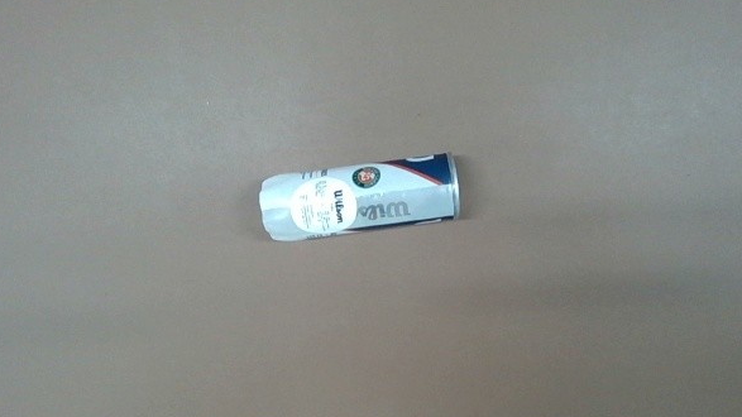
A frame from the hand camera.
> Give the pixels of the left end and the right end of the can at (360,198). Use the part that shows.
(261,212) and (458,184)
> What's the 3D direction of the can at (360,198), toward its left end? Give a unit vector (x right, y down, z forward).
x=-0.99, y=0.14, z=0.06
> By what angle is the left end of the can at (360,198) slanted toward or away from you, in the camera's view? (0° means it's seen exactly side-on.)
4° away from me
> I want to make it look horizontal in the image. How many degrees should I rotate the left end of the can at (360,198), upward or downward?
turn it 8° upward
